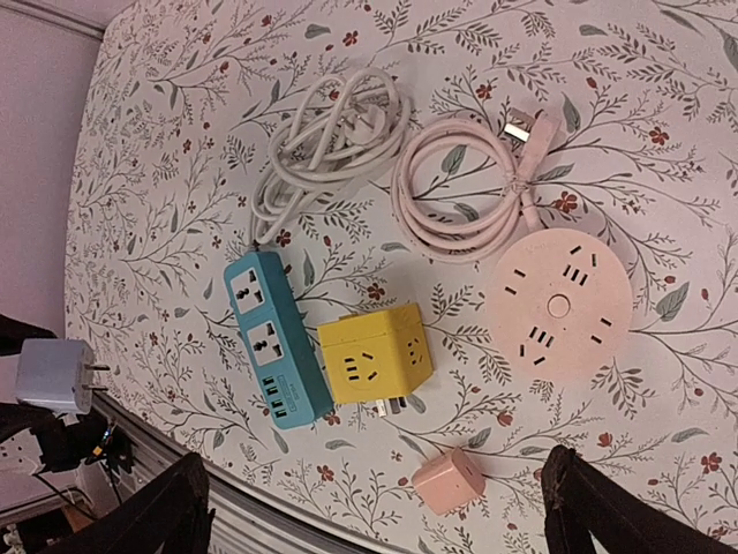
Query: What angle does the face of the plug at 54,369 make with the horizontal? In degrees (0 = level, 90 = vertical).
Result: 53°
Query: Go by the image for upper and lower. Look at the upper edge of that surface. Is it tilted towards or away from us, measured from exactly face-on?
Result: Away from us
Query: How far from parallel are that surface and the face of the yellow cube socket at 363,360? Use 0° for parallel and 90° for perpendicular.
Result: 52°
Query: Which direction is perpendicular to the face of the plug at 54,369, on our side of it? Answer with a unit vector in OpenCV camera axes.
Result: (0.23, -0.55, -0.80)
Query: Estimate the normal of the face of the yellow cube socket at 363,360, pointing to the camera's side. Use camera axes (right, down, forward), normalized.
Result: (-0.43, 0.02, -0.90)
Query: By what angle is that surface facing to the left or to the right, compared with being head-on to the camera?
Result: 27° to the left
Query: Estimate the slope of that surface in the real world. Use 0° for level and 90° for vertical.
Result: 0°
